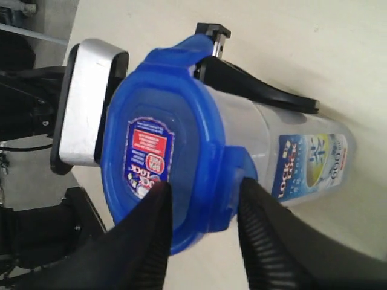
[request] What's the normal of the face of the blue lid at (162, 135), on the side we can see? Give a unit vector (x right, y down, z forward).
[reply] x=-0.65, y=0.04, z=-0.76
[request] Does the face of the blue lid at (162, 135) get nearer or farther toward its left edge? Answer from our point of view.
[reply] Farther
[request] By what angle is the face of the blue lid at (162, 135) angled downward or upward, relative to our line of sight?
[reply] 1 degree down
